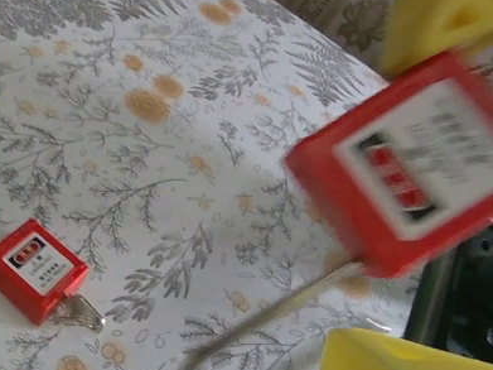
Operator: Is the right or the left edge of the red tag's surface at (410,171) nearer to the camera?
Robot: left
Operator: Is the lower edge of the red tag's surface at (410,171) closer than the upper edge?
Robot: yes
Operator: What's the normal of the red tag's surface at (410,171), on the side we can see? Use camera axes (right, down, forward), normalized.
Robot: (0.13, -0.14, -0.98)
